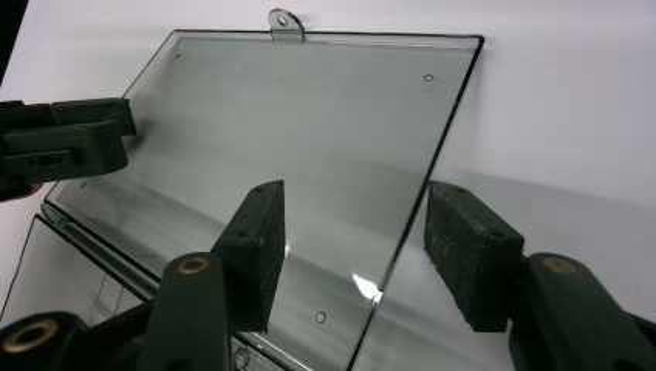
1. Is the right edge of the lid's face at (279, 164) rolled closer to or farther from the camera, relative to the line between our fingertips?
closer
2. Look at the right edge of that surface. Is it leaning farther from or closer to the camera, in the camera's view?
closer
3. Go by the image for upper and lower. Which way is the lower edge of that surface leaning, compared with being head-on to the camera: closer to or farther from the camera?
closer
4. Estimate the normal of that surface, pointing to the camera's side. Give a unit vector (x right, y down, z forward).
[-0.48, -0.16, -0.86]
